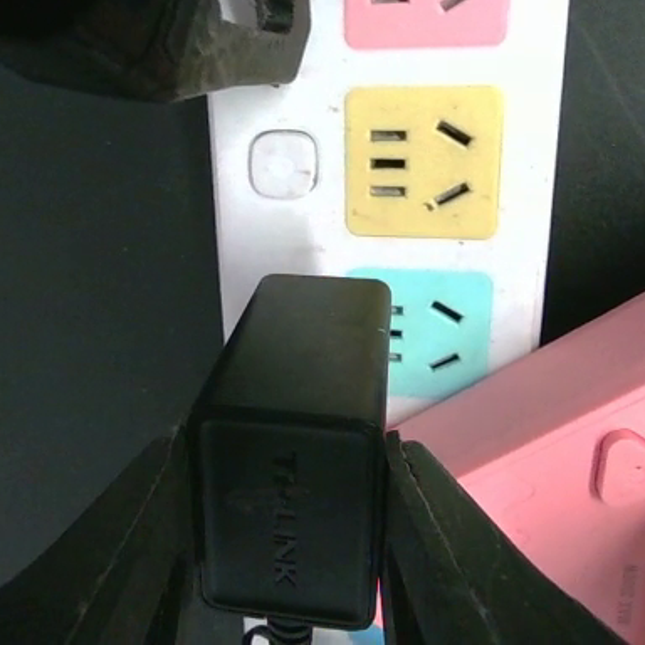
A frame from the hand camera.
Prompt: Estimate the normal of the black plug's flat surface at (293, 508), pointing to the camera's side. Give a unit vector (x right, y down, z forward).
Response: (-0.13, 0.40, -0.91)

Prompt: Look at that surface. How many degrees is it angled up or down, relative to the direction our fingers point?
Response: 8 deg up

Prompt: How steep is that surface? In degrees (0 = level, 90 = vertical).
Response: 2 deg

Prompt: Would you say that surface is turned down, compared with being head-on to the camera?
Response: yes

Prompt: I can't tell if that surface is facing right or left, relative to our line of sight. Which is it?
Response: left

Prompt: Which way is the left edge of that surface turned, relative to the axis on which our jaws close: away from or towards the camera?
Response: away from the camera

